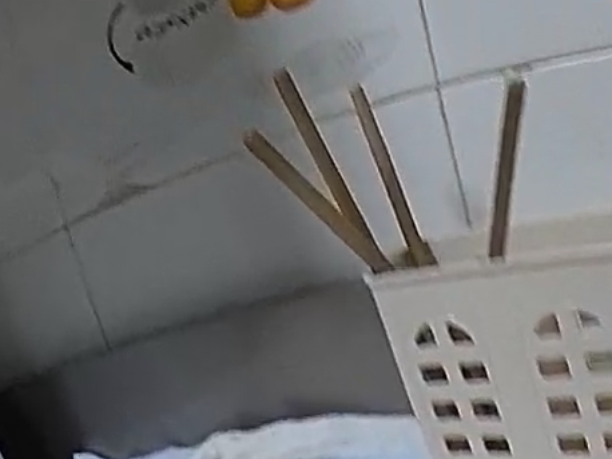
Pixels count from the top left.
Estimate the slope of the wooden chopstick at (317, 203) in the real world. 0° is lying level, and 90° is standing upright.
63 deg.

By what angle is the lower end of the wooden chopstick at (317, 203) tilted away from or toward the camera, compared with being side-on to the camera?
9 deg away.

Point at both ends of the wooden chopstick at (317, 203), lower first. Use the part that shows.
(387, 274) and (247, 133)

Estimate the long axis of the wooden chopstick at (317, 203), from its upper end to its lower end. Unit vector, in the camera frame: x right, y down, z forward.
[0.70, 0.69, 0.17]

